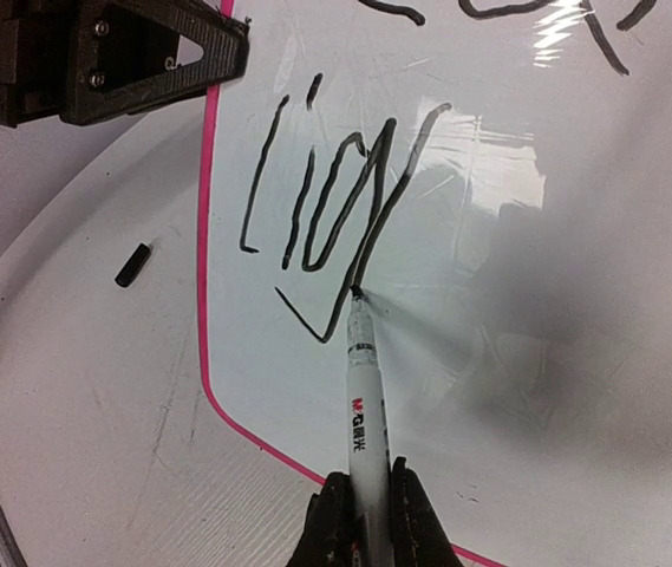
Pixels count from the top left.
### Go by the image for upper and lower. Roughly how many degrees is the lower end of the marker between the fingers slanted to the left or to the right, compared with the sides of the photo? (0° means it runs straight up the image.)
right by 4°

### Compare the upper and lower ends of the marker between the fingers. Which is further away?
upper

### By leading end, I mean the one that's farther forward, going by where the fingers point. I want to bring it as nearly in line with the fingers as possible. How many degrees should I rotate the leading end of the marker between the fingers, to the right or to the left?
turn it right by 3°

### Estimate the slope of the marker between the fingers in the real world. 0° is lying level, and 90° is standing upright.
21°

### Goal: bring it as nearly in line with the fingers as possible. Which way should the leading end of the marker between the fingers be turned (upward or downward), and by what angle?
turn it down by 13°

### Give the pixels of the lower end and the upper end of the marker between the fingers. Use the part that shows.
(377, 566) and (357, 286)

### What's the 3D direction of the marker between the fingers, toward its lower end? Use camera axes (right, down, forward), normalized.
(0.00, 0.63, -0.78)

